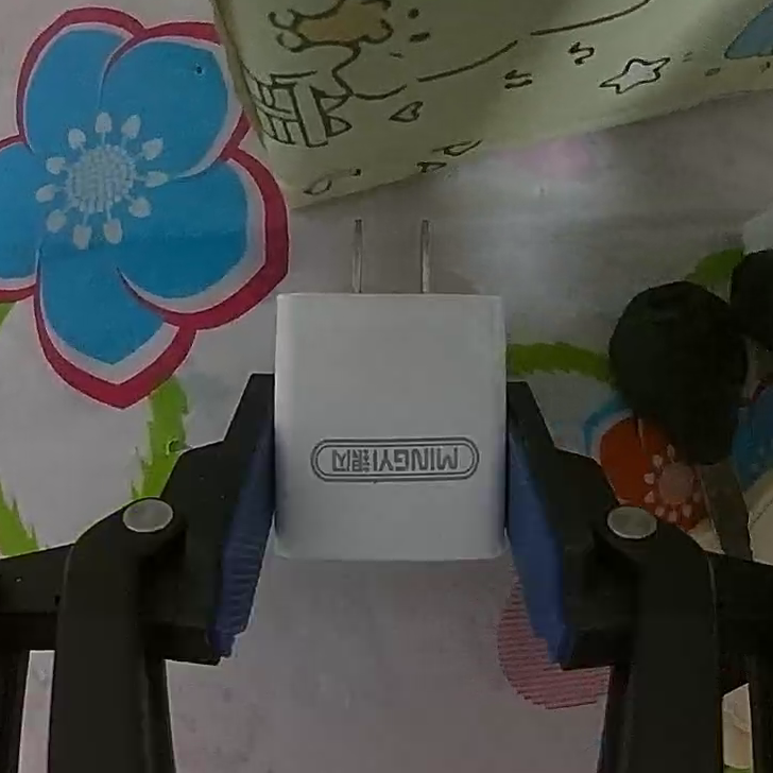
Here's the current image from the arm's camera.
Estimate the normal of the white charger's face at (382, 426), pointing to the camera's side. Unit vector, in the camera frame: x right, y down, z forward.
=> [-0.02, -0.04, -1.00]
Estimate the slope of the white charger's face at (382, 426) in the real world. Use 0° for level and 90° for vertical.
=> 2°.
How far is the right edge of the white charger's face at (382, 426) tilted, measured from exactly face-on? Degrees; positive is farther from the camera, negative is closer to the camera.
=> -1
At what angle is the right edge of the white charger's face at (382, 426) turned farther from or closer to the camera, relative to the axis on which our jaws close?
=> Closer to the camera by 2°.
